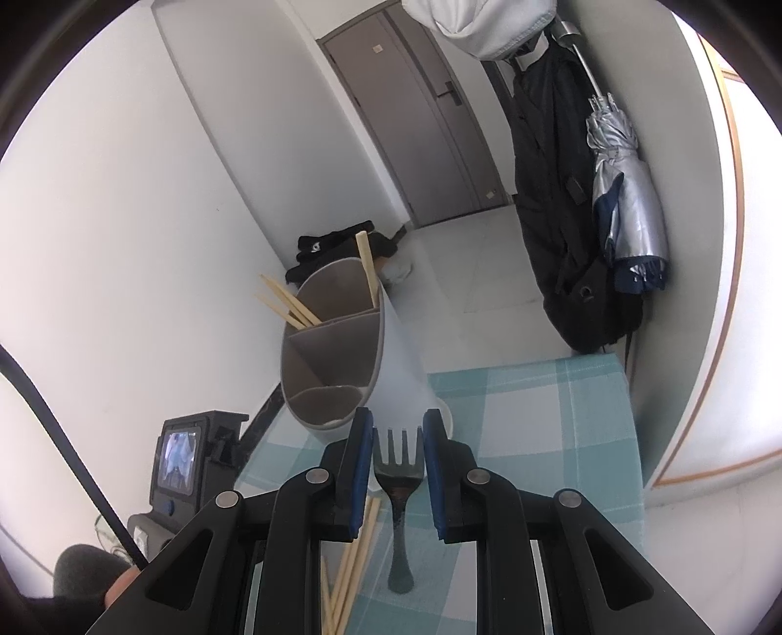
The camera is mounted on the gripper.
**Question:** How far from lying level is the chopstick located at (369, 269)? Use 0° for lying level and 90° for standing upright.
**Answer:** 71 degrees

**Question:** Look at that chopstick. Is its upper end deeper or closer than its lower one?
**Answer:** Closer

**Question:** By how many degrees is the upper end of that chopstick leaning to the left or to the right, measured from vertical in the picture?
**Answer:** 13 degrees to the left

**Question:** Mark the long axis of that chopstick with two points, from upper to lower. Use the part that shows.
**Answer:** (360, 231) and (377, 307)

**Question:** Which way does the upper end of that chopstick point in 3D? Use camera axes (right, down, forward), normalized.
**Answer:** (-0.16, -0.78, -0.60)

